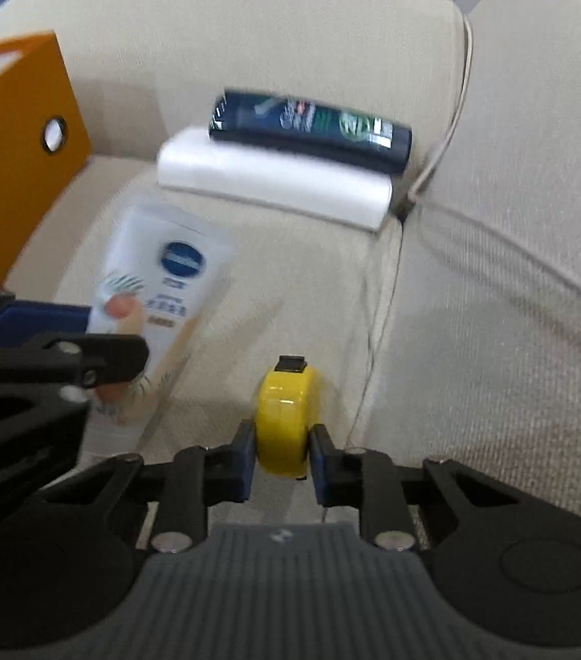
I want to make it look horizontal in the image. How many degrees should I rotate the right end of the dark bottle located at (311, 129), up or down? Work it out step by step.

Ends: right (408, 156); left (211, 112)
Result: turn it 13° up

